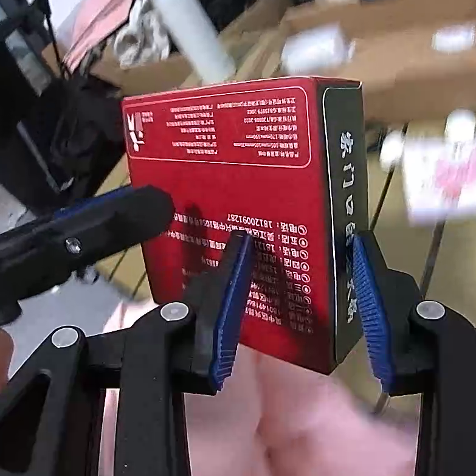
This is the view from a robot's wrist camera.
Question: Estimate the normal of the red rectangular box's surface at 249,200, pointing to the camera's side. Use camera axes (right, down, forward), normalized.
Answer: (-0.62, 0.30, -0.72)

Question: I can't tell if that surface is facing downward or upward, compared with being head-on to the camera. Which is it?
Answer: down

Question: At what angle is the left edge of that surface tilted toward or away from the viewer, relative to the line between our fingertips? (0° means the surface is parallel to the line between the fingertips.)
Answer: 29° away

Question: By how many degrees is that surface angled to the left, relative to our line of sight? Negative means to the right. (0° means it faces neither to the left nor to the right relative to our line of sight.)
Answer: 38

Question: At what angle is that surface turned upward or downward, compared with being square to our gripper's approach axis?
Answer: 8° up

